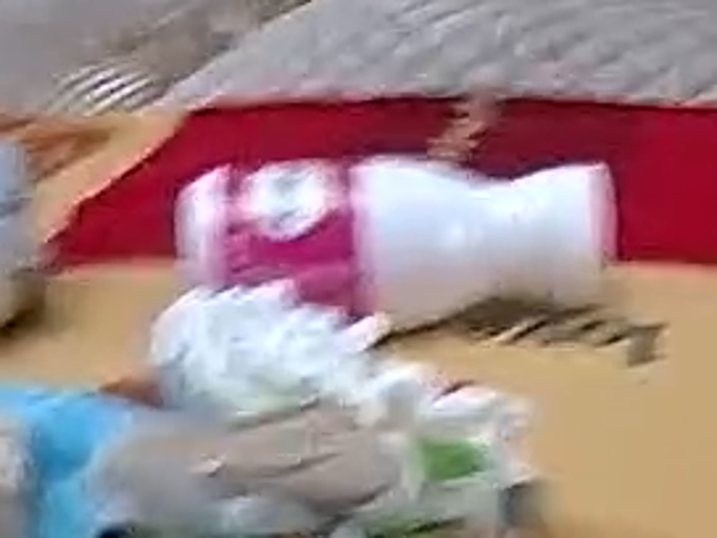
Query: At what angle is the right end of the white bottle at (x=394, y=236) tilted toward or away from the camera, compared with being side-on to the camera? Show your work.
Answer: Ends: right (x=609, y=257); left (x=178, y=224)
Axis, left to right (right, down, forward): (0.99, 0.08, 0.10)
Result: 7° away from the camera
